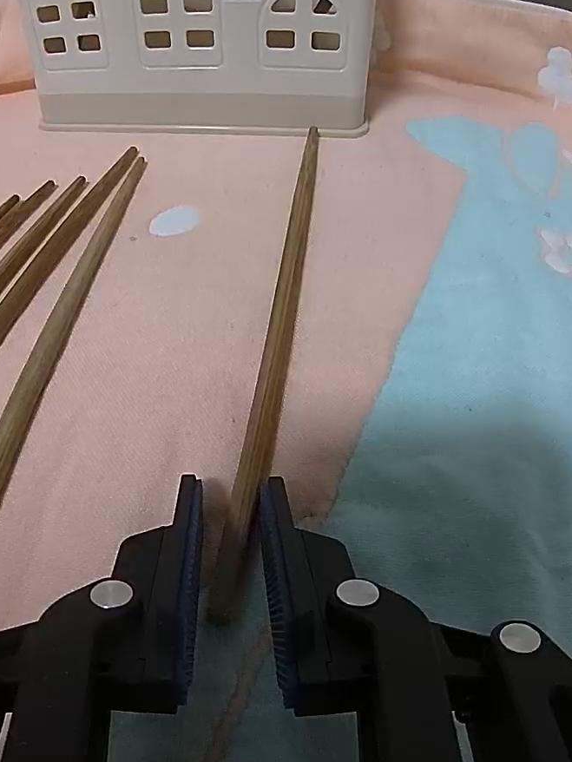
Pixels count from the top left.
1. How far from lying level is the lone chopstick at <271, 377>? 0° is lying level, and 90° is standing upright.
0°
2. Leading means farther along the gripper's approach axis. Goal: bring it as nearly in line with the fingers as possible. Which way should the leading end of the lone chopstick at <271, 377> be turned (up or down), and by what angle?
Turn it down by 34°
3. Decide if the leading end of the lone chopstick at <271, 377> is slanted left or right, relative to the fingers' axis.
Right
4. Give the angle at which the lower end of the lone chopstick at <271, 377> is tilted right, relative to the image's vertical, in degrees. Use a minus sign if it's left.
-11
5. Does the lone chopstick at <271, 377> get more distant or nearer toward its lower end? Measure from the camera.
Nearer
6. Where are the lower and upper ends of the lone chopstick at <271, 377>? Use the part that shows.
<218, 624> and <316, 129>
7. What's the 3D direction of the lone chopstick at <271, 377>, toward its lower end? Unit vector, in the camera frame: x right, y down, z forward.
[-0.13, 0.76, -0.63]
